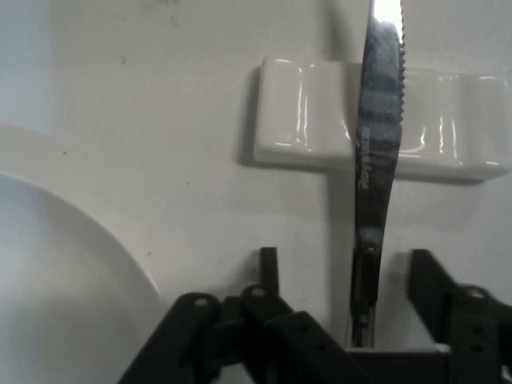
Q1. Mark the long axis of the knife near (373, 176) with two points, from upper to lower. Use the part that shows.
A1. (390, 0) and (359, 347)

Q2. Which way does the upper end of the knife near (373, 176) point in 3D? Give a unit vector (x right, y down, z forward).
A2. x=0.06, y=-0.99, z=-0.10

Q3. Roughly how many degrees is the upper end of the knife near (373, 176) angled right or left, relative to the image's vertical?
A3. Right by 5 degrees.

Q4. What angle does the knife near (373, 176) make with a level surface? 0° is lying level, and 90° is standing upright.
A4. 12 degrees.

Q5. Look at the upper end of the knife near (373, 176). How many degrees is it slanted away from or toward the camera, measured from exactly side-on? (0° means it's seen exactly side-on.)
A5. Toward by 3 degrees.

